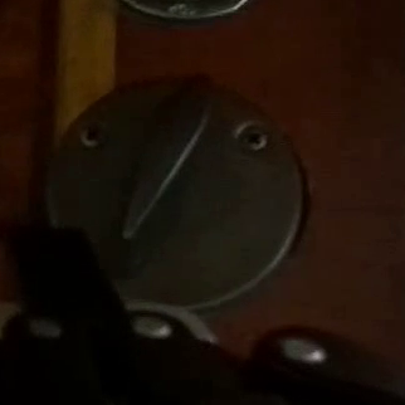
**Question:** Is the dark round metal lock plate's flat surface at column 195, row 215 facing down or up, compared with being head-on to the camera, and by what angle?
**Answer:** 15° up.

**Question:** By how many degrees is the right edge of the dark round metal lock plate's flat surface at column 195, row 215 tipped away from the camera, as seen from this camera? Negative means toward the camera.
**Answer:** 5

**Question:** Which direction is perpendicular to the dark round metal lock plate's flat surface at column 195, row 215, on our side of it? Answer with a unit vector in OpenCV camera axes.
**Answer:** (0.09, -0.27, -0.96)

